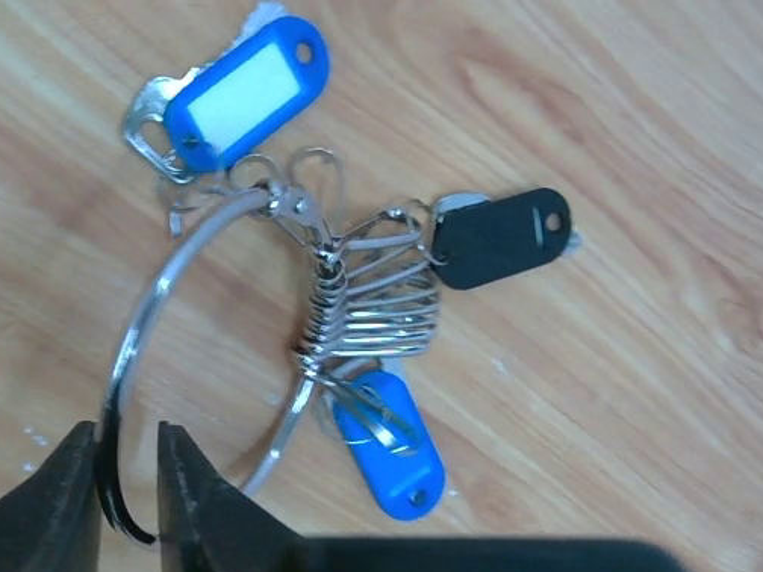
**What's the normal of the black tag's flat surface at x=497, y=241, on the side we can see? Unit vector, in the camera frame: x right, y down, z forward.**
x=0.52, y=-0.01, z=-0.85

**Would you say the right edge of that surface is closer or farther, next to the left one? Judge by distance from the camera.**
farther

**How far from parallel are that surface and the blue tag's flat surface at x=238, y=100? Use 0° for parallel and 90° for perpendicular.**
12°

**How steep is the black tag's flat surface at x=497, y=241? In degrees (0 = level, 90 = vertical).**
5°

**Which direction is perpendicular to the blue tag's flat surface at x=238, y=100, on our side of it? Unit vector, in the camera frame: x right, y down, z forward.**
x=0.35, y=0.08, z=-0.93

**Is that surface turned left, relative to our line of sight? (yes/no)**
no

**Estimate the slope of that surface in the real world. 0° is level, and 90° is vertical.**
14°

